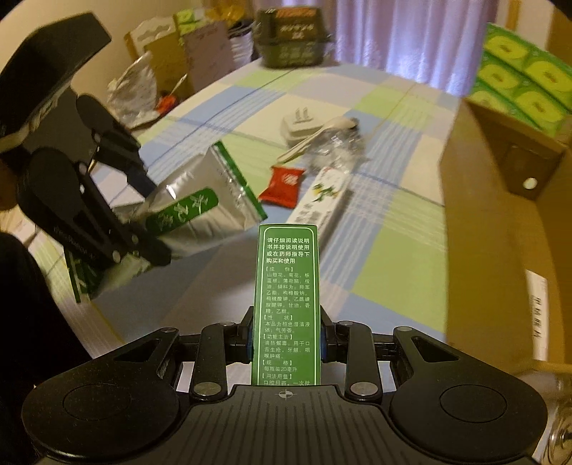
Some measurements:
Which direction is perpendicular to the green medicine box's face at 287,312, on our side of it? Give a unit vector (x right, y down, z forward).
[-0.01, -0.48, -0.87]

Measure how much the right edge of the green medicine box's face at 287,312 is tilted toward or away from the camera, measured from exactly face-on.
0°

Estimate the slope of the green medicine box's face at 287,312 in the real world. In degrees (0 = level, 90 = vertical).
8°

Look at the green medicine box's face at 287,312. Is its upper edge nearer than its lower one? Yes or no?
no

